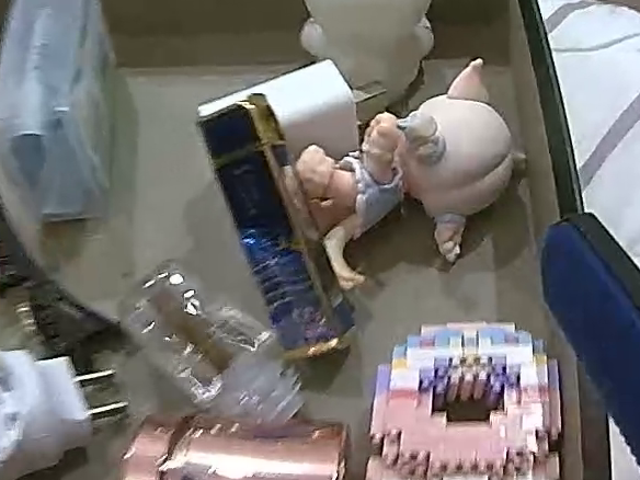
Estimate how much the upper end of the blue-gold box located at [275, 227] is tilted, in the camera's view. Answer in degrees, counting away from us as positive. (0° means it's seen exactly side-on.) -4
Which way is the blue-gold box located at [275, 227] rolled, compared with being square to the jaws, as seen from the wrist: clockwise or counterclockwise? CCW
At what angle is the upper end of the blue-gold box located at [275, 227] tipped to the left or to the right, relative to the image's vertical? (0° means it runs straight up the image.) left by 20 deg
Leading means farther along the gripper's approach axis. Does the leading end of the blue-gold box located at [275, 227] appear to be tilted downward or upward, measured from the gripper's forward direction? up
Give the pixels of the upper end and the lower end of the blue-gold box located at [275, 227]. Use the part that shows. [229, 96] and [322, 356]
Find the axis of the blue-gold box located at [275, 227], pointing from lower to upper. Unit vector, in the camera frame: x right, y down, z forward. (-0.34, -0.94, -0.10)
